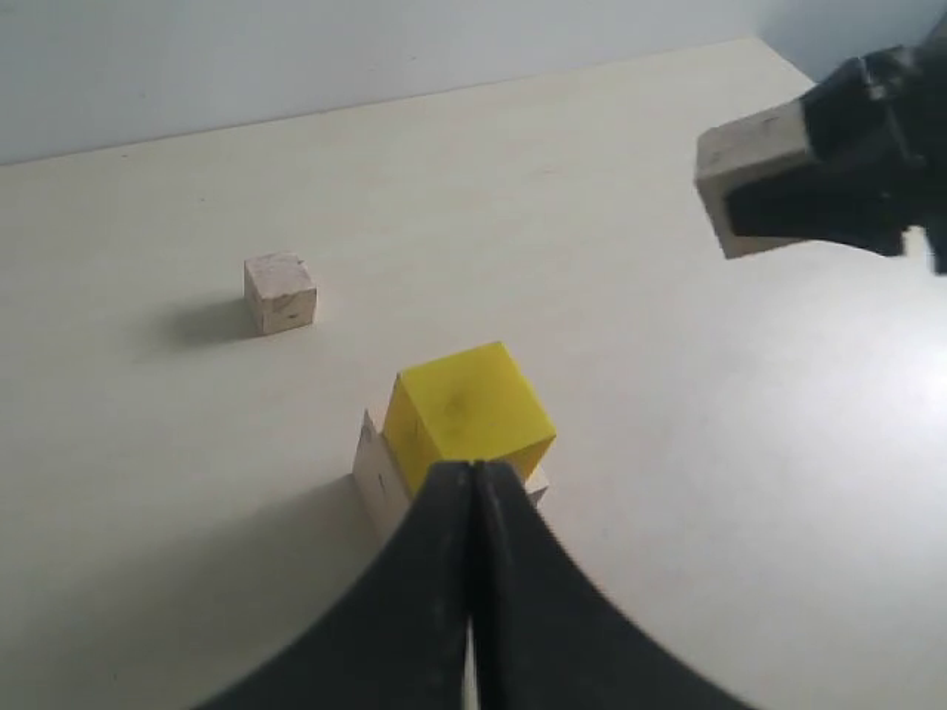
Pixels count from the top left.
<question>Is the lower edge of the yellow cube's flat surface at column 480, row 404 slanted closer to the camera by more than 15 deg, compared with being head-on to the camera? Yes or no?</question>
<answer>yes</answer>
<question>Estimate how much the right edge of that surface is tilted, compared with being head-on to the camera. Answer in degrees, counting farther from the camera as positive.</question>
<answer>15</answer>
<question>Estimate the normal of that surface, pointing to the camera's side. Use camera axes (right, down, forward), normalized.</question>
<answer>[0.22, -0.59, -0.78]</answer>
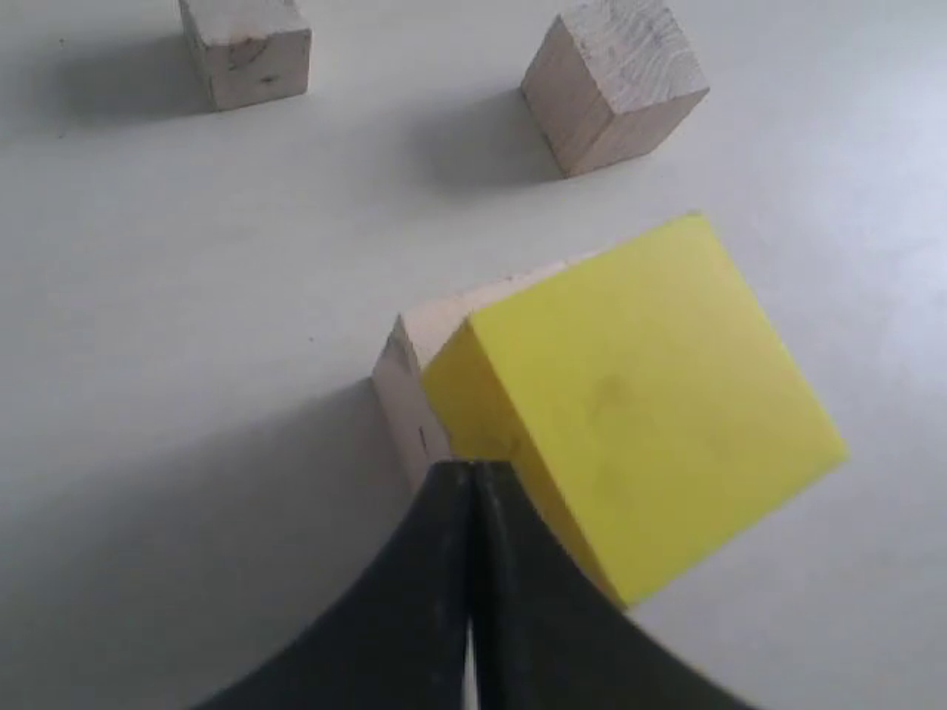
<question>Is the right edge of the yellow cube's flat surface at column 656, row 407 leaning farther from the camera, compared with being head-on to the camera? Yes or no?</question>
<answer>yes</answer>
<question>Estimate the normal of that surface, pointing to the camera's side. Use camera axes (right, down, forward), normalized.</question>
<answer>[0.22, -0.28, -0.93]</answer>
